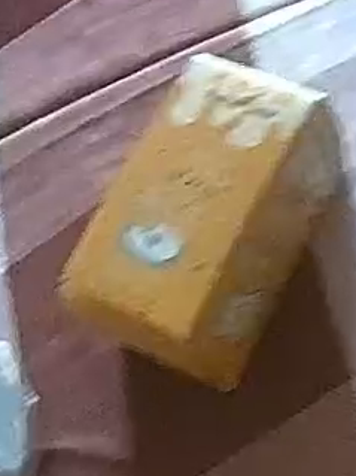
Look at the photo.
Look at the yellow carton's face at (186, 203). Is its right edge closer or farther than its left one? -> closer
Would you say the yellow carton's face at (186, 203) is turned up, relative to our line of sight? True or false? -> true
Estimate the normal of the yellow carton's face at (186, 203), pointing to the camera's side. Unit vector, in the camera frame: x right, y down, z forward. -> x=-0.35, y=-0.42, z=-0.84
